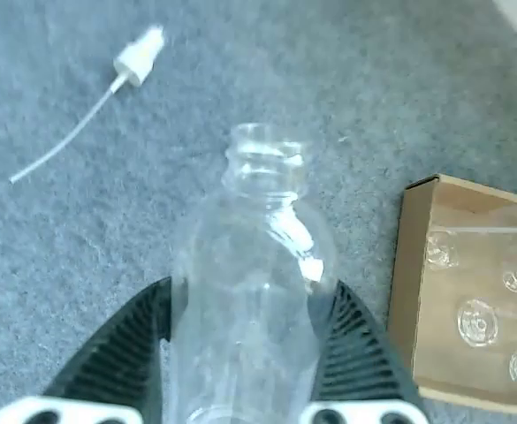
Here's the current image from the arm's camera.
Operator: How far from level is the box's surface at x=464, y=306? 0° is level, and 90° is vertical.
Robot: 0 degrees.
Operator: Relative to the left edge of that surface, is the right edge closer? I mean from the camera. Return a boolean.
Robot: False
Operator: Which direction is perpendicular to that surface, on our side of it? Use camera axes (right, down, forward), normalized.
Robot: [0.24, -0.18, -0.95]
